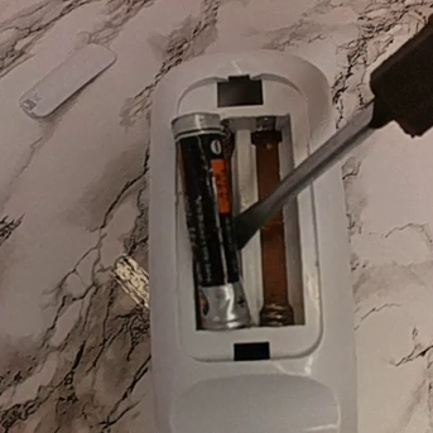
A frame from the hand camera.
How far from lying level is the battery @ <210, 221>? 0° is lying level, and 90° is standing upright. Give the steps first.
Ends: lower <226, 330>; upper <195, 113>
Axis, upper to lower (right, down, forward): [0.14, 0.96, -0.23]
Up: [-0.05, -0.41, -0.91]
Result: 11 deg
